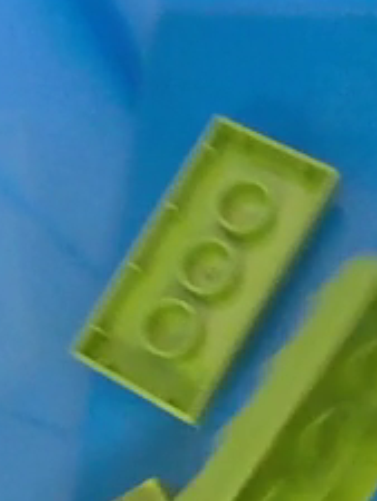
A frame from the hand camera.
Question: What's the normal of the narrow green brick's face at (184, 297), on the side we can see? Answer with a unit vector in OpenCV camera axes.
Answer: (-0.26, -0.32, -0.91)

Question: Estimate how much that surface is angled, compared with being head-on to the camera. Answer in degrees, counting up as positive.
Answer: 16

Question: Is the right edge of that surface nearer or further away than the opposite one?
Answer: nearer

